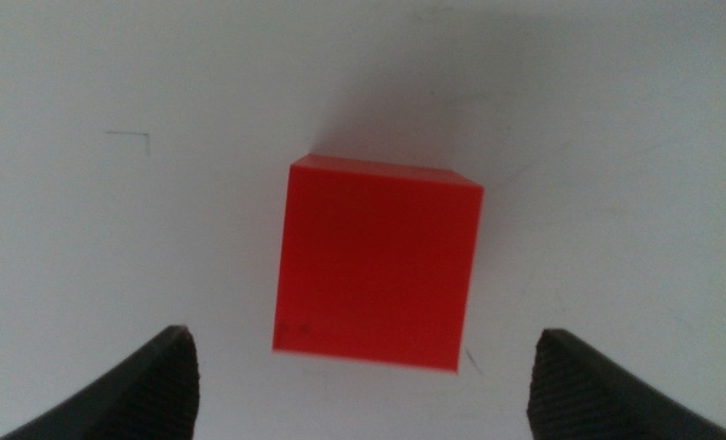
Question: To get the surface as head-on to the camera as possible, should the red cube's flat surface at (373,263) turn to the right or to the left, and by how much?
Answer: turn it to the left by 5°

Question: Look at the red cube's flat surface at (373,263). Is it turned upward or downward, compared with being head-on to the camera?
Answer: downward

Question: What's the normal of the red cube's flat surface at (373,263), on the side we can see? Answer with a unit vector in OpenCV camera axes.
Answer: [0.06, 0.11, -0.99]

